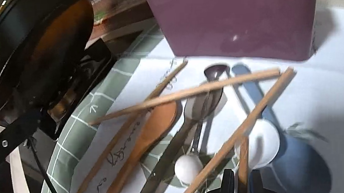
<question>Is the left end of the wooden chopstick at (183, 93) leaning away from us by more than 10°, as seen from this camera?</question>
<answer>Yep.</answer>
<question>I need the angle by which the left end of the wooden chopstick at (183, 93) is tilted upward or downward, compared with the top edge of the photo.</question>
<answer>16° down.</answer>
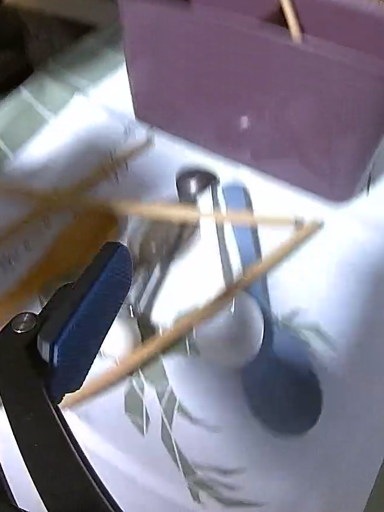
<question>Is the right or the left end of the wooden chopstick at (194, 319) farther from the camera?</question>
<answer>Right.</answer>
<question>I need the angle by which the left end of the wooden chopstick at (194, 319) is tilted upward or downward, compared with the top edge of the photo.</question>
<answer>36° down.</answer>
